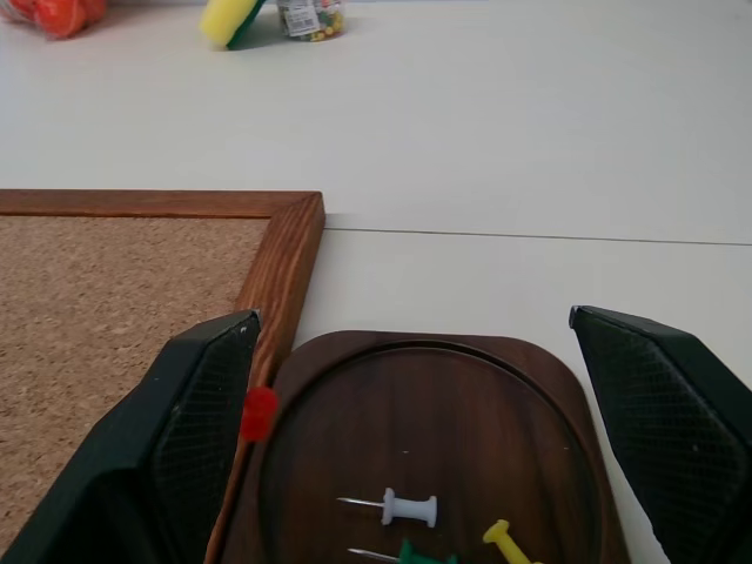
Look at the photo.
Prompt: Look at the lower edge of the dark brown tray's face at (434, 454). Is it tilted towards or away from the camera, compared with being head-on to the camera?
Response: Towards.

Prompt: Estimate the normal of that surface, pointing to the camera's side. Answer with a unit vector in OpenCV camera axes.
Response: [-0.03, -0.69, -0.72]

